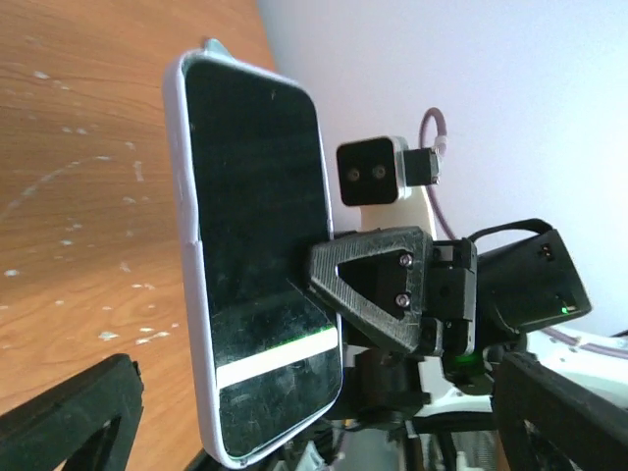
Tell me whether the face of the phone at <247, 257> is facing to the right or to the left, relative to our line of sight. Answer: Right.
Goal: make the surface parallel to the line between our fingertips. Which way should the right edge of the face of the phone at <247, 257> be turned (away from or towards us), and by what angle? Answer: Turn it towards us by 48°.
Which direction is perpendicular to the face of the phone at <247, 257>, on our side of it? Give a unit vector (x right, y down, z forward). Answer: x=0.74, y=-0.07, z=-0.67
